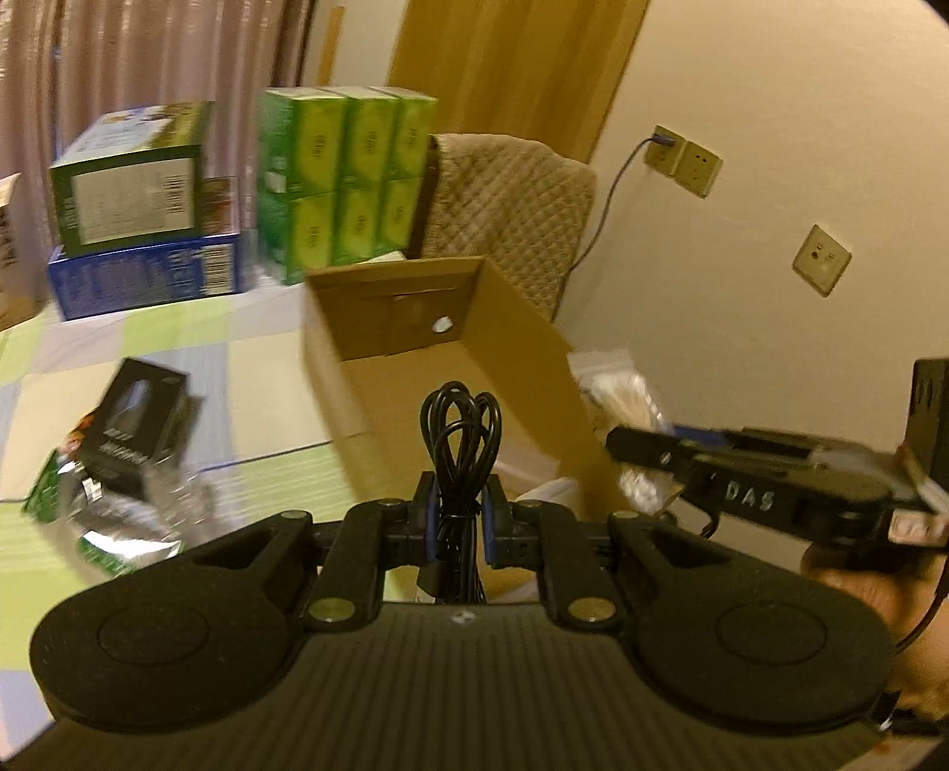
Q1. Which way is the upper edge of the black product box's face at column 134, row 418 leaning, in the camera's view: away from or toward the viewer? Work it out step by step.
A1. Normal (right, down, forward): [0.45, -0.65, -0.61]
Result: Away from the viewer

